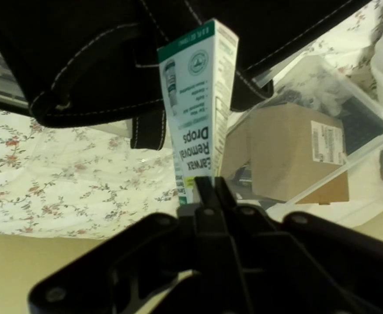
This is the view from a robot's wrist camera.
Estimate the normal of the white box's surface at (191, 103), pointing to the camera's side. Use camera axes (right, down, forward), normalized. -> x=-0.64, y=0.06, z=-0.77
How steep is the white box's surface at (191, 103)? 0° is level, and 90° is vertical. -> 77 deg
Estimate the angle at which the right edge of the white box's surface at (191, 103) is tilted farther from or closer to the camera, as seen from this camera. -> Closer by 40 deg
